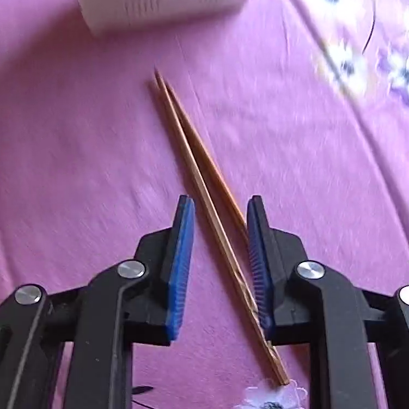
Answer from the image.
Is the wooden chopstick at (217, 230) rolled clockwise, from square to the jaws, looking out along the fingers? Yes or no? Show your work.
Ends: upper (156, 70); lower (285, 384)
Axis, lower to upper (right, down, forward): [-0.37, -0.93, 0.08]
Fingers: [0.03, -0.48, 0.87]
Result: no
